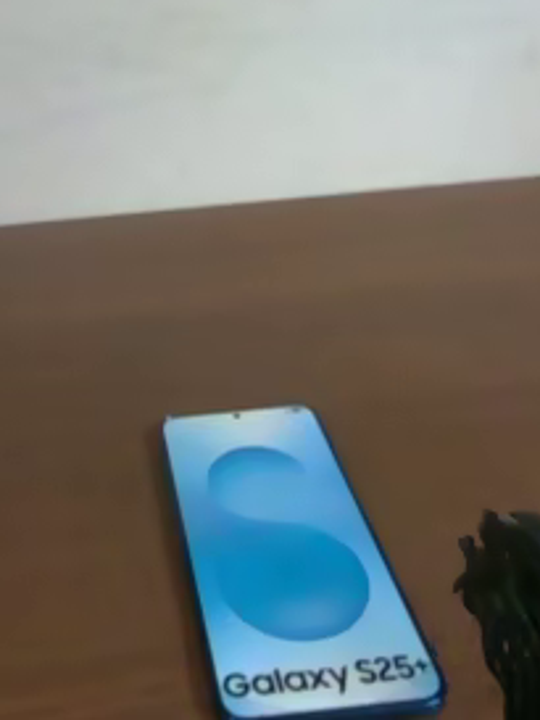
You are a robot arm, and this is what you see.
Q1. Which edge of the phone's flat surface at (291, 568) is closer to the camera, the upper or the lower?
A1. lower

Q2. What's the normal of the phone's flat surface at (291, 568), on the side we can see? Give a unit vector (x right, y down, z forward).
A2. [0.04, -0.83, -0.56]

